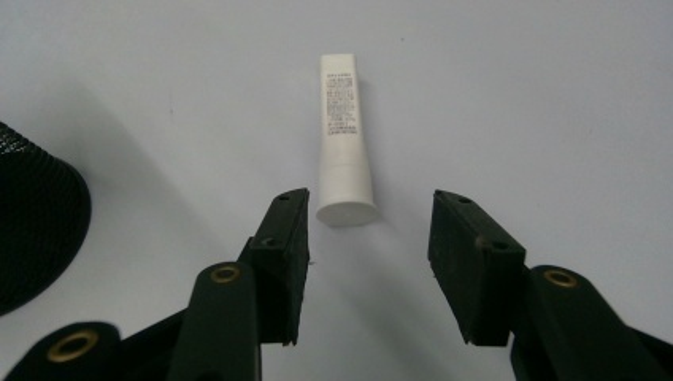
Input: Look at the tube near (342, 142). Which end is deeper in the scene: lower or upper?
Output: Upper
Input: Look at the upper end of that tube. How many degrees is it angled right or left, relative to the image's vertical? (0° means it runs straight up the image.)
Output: 4° left
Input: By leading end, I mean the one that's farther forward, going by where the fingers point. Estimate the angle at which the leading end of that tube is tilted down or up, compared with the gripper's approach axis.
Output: 45° up
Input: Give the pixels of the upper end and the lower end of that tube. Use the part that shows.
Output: (335, 53) and (348, 226)
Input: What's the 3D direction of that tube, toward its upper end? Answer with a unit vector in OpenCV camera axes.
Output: [-0.06, -0.89, 0.46]
